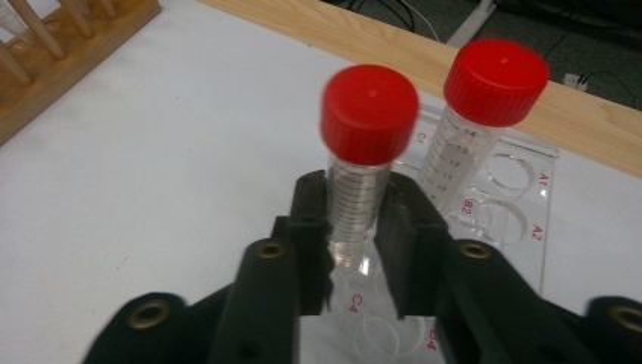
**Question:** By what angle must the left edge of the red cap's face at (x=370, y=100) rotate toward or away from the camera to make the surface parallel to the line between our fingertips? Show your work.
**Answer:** Normal (right, down, forward): (0.00, -0.49, -0.87)
Line between the fingertips: (1.00, 0.01, 0.01)
Result: turn it toward the camera by 1°

